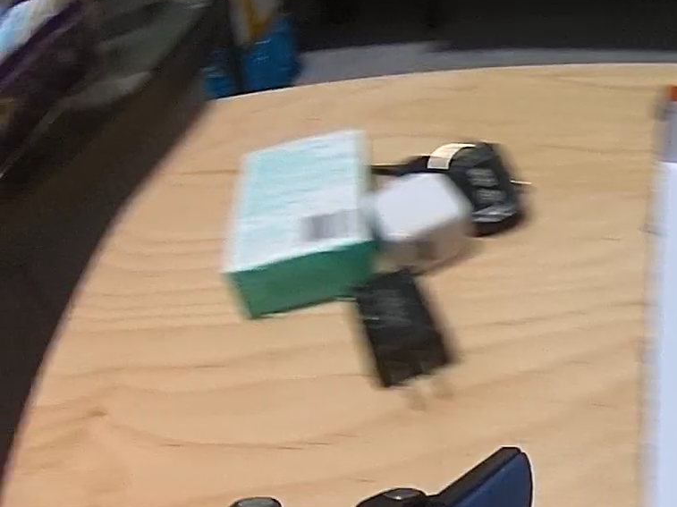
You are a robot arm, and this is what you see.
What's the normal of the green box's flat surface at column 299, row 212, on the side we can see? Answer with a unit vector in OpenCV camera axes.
x=-0.24, y=-0.74, z=-0.63
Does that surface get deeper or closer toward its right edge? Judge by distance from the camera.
Closer
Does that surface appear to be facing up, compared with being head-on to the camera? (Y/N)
Y
